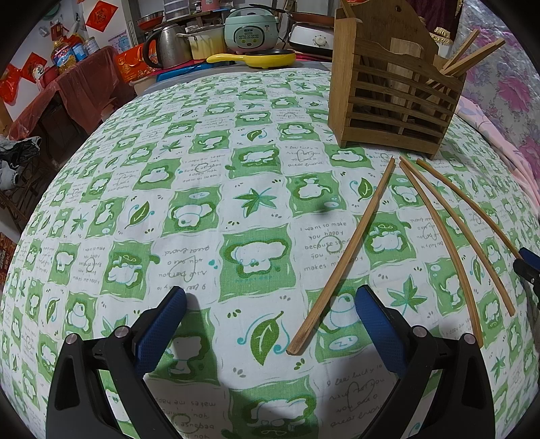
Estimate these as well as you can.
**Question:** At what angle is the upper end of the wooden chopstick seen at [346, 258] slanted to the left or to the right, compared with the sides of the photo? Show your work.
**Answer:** Ends: upper [391, 157]; lower [287, 353]
Result: To the right by 28°.

